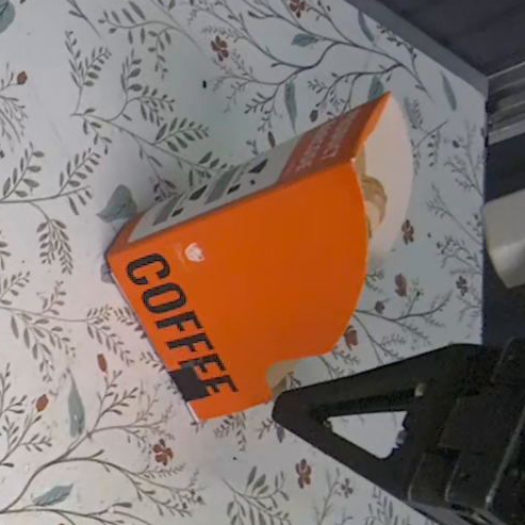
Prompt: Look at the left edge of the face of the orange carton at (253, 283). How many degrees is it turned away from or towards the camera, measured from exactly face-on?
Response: away by 21°

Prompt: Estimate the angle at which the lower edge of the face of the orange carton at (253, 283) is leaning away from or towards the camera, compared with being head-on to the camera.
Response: away by 28°

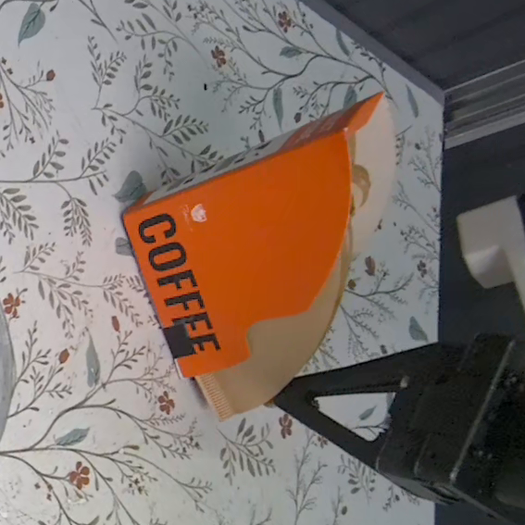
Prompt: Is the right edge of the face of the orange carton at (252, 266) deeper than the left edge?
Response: no

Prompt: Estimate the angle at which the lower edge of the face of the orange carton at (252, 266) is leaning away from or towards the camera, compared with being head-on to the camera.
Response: away by 16°

